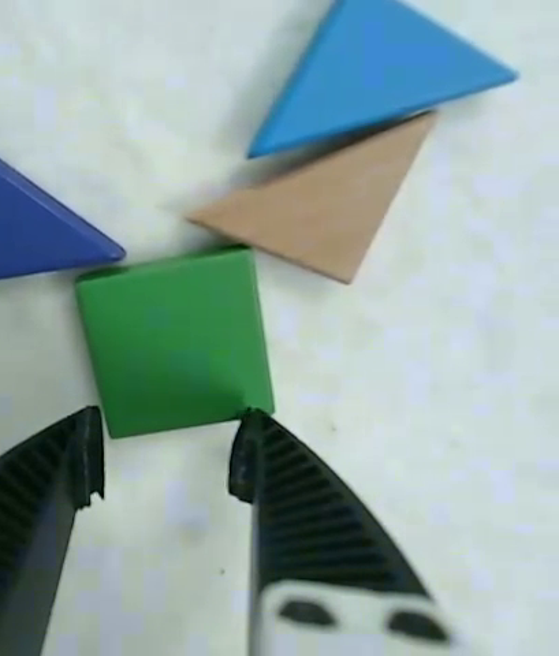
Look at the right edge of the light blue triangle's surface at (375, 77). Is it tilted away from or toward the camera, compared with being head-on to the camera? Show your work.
Normal (right, down, forward): (0.12, 0.27, -0.95)
Result: Away from the camera.
